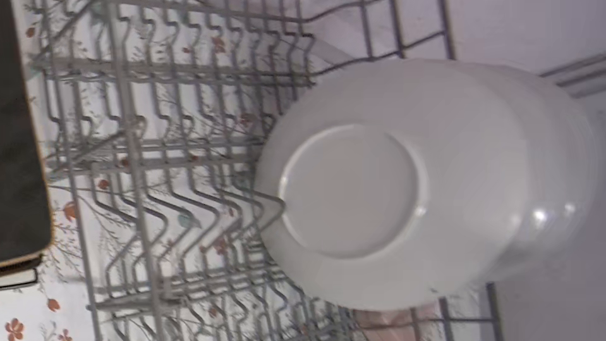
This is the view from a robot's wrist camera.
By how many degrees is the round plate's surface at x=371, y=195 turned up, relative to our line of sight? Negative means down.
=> -4
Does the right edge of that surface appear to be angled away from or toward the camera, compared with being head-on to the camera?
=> toward
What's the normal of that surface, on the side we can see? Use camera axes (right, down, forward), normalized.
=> [-0.51, 0.04, -0.86]
